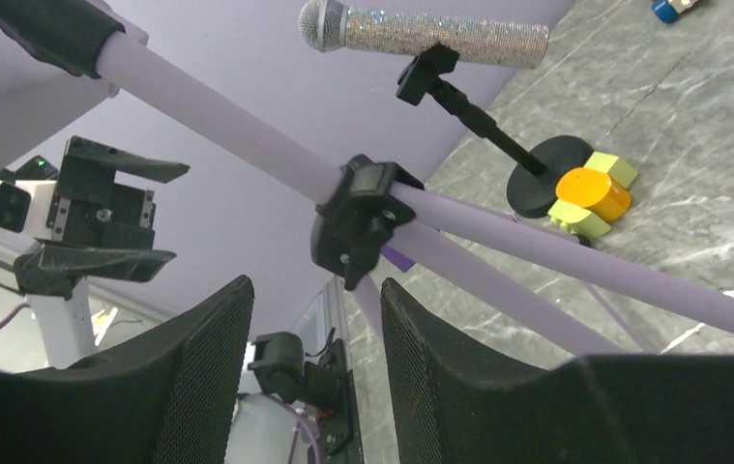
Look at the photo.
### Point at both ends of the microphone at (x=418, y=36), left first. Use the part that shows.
(x=298, y=29) and (x=547, y=44)

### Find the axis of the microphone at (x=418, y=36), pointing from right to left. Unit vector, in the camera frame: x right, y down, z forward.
(-0.99, -0.11, 0.04)

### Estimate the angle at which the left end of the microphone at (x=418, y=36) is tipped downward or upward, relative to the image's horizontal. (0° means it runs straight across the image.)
3 deg upward

